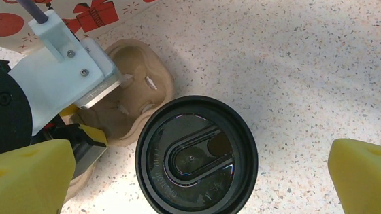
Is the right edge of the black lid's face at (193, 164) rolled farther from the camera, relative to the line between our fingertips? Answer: no
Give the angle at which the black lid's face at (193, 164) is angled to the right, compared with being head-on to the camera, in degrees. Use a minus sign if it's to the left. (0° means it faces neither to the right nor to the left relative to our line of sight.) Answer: -13
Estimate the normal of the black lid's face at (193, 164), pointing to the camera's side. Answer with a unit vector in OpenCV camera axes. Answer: [-0.24, -0.12, -0.96]
